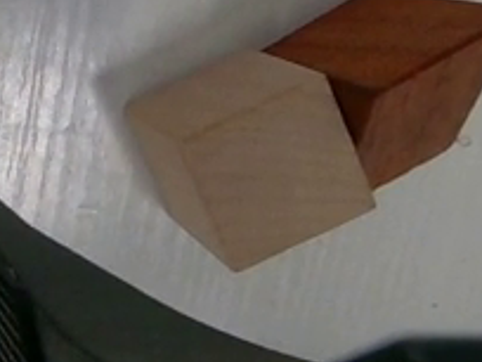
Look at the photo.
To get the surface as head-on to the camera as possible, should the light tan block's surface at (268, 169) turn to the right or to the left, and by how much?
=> turn it to the left by 27°
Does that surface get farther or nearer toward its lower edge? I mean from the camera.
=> farther
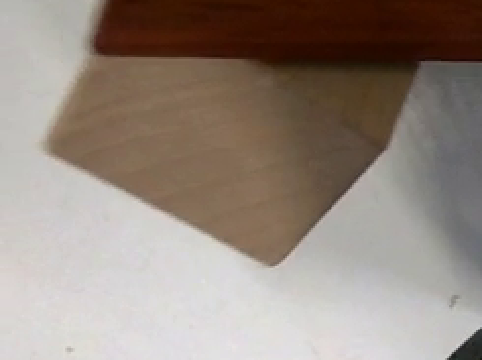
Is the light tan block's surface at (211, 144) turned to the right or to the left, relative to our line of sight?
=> to the left
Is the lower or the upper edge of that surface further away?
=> the lower edge
